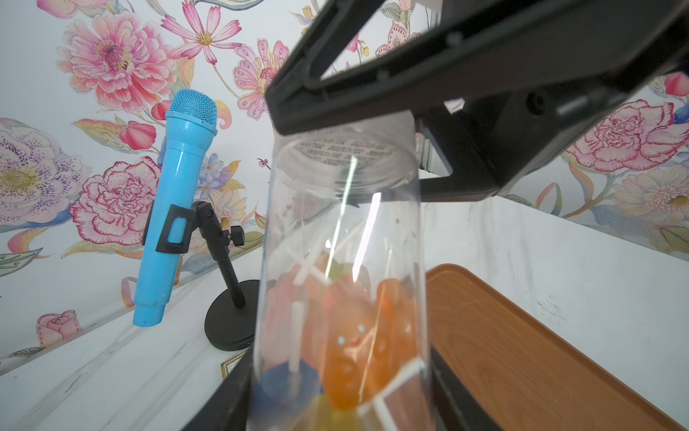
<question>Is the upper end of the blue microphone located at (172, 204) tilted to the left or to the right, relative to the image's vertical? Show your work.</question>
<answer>Ends: upper (198, 91); lower (144, 326)
Result: To the right.</answer>
